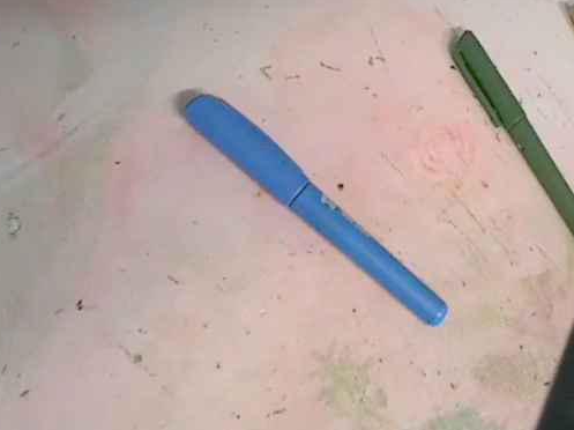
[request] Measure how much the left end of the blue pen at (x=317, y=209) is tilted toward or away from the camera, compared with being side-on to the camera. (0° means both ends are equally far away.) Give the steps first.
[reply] Ends: left (x=190, y=95); right (x=442, y=321)
Axis, right to left (right, down, forward): [-0.75, -0.66, 0.07]
Result: away by 3°
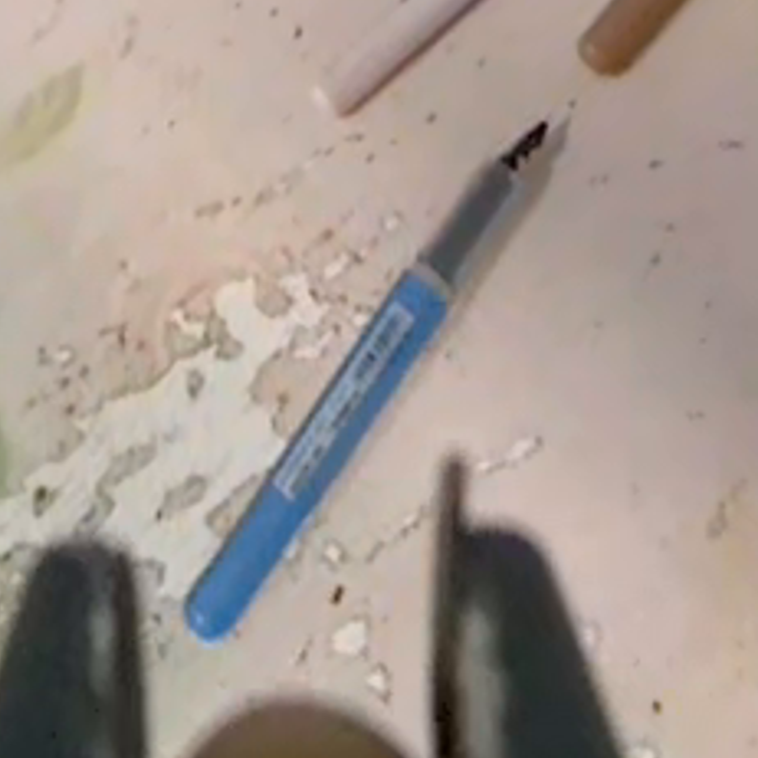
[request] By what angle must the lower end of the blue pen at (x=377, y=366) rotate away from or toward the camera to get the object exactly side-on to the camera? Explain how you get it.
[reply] Ends: lower (x=194, y=634); upper (x=548, y=116)
Axis, upper to lower (right, down, forward): [-0.62, 0.78, -0.08]
Result: turn it away from the camera by 5°
